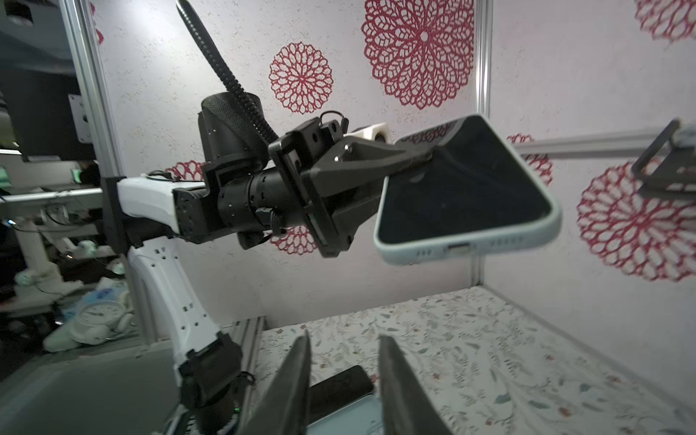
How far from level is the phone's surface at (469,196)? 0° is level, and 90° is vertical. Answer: 26 deg
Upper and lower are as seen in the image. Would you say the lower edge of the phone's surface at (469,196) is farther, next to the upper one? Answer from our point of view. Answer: no
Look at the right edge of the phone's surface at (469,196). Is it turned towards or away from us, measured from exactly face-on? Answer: towards us
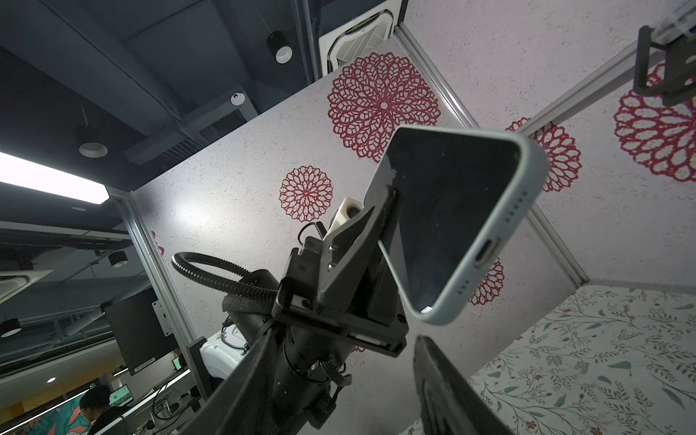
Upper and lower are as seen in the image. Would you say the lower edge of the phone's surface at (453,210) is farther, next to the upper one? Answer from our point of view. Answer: no
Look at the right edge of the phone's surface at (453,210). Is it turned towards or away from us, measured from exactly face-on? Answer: towards us
